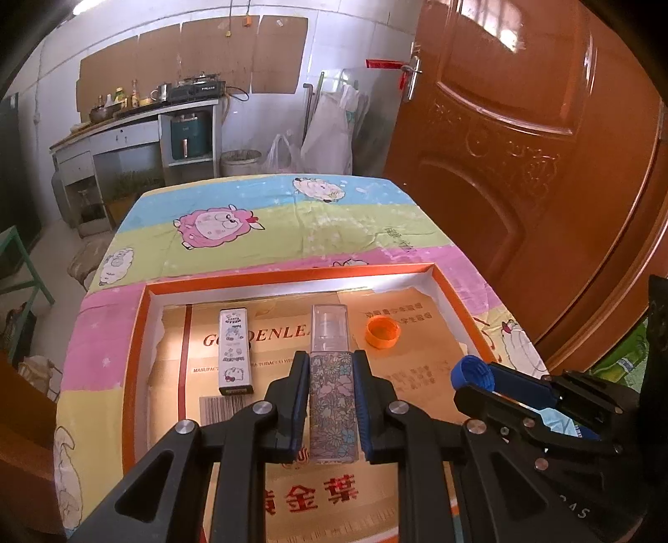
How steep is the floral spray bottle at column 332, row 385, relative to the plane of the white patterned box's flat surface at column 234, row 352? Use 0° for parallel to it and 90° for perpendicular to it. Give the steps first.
Ends: upper column 329, row 305; lower column 335, row 464
Axis, lower to upper (right, down, forward): x=-0.04, y=-0.74, z=0.67
Other normal: x=0.14, y=-0.78, z=-0.61
Result: 10°
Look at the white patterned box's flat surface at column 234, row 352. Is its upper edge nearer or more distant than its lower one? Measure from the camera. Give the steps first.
Normal (right, down, forward): x=0.14, y=-0.78, z=-0.61
Result: more distant
